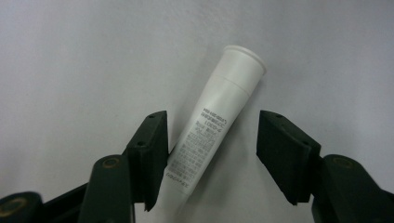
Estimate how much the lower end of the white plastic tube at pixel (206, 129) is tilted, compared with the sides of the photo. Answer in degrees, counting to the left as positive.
29
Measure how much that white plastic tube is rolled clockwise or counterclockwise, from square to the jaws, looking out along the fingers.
CW by 30 degrees
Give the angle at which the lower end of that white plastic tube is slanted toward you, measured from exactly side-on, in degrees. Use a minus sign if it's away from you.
-5
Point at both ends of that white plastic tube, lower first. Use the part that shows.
(161, 211) and (249, 50)
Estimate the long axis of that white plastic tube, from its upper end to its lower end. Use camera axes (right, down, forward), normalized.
(-0.48, 0.88, 0.03)
